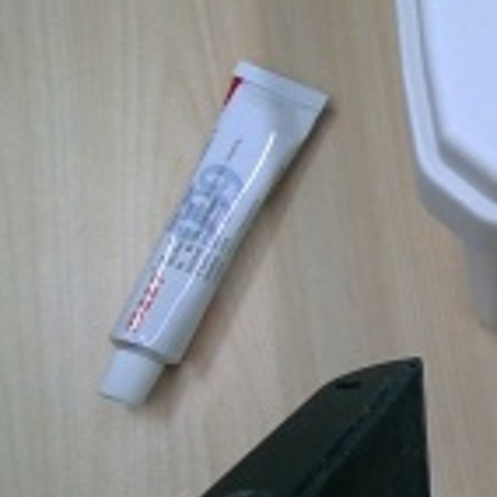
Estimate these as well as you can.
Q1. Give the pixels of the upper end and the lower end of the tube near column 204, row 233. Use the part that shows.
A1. column 293, row 76 and column 111, row 399

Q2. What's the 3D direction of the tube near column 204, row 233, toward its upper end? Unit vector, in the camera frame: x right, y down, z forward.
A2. (0.42, -0.85, 0.32)

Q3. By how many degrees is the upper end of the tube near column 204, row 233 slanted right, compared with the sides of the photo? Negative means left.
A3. 29

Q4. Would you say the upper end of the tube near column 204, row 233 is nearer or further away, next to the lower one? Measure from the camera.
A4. further away

